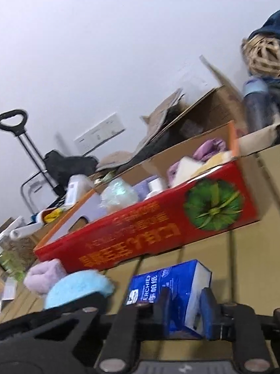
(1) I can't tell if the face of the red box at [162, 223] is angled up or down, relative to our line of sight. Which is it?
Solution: down
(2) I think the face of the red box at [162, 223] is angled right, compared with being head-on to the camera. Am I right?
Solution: no
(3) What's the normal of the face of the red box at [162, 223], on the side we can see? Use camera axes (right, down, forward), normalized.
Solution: x=-0.28, y=0.46, z=-0.84
